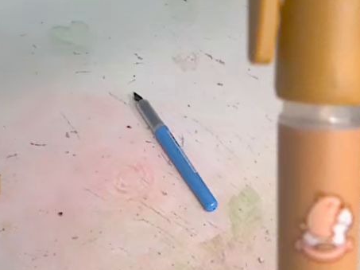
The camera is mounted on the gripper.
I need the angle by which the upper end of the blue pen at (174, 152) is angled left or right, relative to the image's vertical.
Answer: 34° left.
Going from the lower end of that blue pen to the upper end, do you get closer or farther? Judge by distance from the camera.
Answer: Farther.
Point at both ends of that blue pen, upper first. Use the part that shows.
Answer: (134, 92) and (214, 210)
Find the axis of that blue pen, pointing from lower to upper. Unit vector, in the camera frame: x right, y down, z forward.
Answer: (-0.51, -0.70, 0.50)
